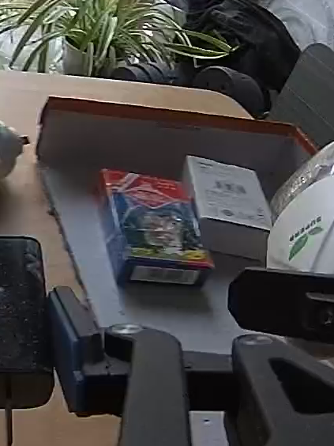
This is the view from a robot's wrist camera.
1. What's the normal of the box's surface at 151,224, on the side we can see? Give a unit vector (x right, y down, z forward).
x=0.35, y=-0.74, z=-0.57
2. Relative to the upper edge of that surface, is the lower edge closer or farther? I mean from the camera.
Closer.
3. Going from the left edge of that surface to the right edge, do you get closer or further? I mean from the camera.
Further.
